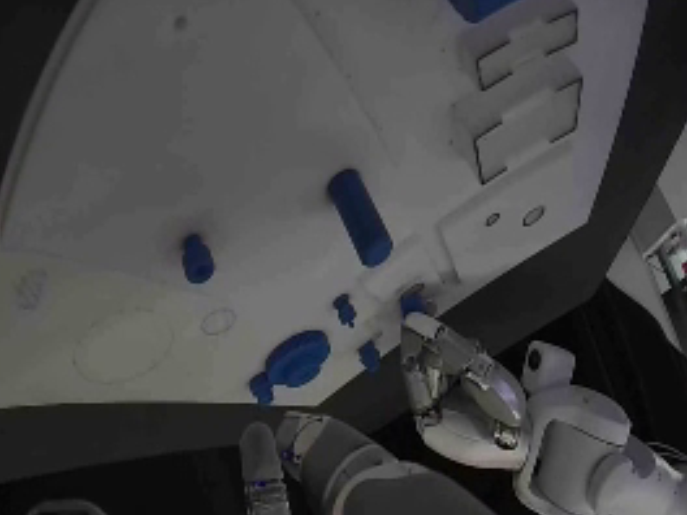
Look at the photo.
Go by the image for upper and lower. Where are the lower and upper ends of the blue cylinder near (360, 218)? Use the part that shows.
(381, 261) and (338, 175)
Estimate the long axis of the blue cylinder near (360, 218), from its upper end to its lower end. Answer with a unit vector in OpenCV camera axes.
[0.43, 0.78, -0.45]
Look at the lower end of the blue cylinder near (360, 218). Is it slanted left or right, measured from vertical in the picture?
Right.
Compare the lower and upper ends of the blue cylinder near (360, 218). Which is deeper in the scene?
The upper end.
